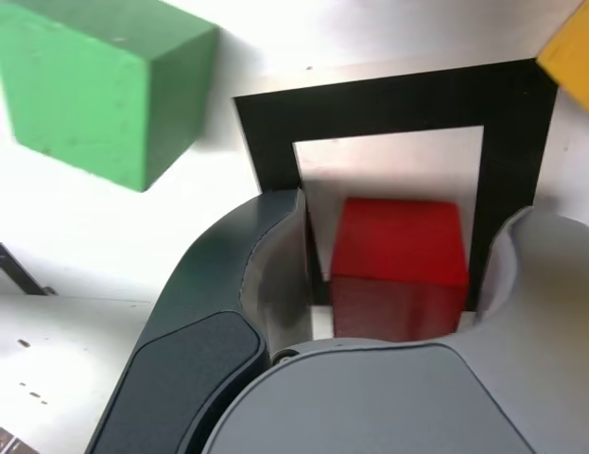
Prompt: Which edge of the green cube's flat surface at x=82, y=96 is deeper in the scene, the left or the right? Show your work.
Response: Normal (right, down, forward): [-0.21, 0.60, -0.77]
Result: left

